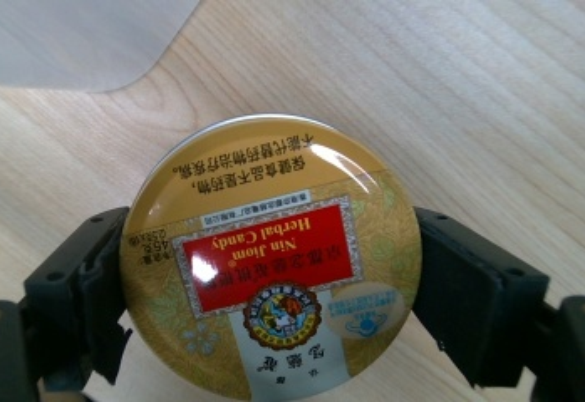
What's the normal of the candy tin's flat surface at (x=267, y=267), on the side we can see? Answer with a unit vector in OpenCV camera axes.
[0.16, 0.14, -0.98]
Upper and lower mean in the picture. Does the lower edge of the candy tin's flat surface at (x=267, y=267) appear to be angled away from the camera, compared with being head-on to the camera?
Yes.
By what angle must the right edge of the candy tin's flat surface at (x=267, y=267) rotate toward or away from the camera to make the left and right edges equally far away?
Turn it toward the camera by 6°.
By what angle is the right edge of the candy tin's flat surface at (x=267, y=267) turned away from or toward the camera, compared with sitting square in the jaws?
0°.
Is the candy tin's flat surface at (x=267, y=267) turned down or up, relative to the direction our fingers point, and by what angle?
Up by 10°.
